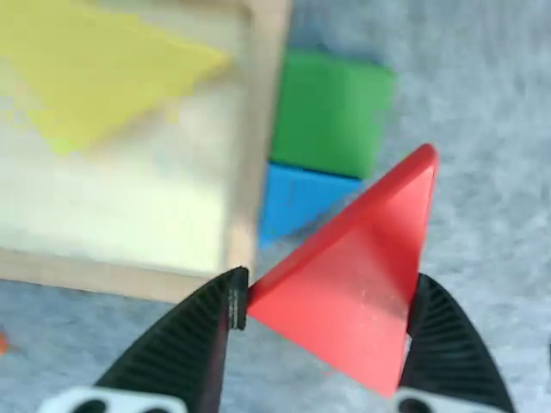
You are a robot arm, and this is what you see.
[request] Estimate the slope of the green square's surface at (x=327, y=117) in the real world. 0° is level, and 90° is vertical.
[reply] 1°
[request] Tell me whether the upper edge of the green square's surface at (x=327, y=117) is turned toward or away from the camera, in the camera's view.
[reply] Toward the camera
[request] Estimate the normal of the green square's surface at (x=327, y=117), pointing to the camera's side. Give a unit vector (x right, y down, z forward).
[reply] (-0.05, 0.46, -0.88)
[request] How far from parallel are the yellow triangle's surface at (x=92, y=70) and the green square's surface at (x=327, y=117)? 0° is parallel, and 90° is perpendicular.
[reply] 2°
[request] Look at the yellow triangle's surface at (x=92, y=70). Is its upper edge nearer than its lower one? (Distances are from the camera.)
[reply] Yes
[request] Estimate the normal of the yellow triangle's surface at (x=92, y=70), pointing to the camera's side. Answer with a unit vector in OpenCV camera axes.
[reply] (-0.03, 0.44, -0.90)
